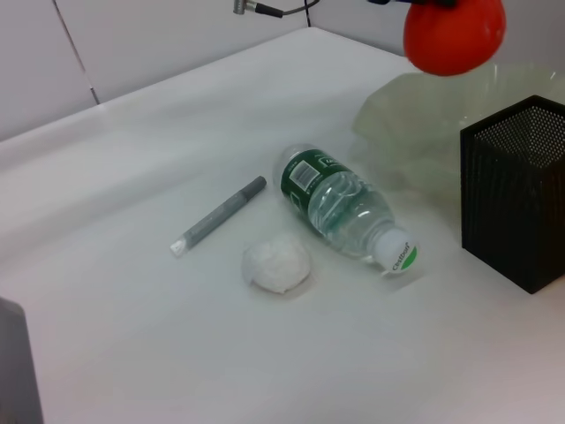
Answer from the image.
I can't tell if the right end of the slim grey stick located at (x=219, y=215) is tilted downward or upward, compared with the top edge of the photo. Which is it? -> Up.
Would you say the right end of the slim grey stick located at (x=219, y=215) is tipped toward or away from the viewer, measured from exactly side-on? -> Away.
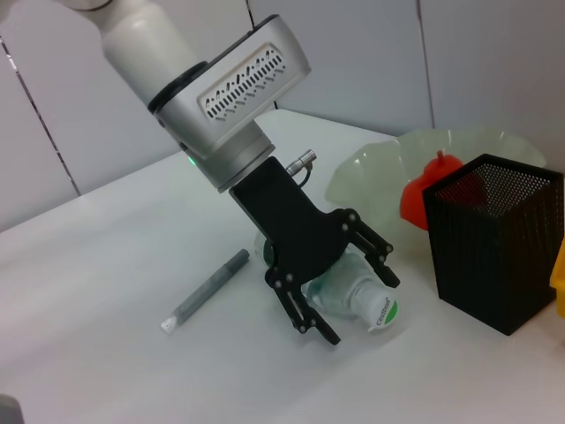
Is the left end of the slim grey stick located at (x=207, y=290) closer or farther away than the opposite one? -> Closer.
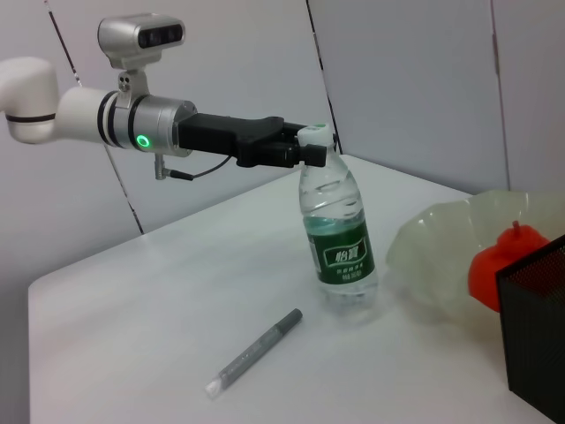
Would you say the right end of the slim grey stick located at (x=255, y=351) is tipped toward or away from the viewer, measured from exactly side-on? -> Away.
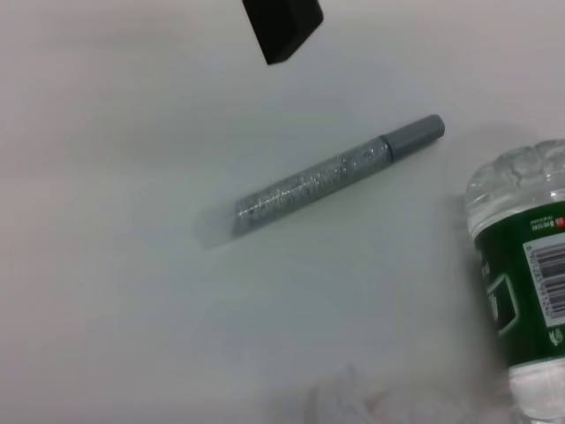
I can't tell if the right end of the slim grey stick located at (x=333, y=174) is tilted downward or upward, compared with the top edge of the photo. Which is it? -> Up.
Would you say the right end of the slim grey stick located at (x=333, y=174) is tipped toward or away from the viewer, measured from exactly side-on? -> Away.
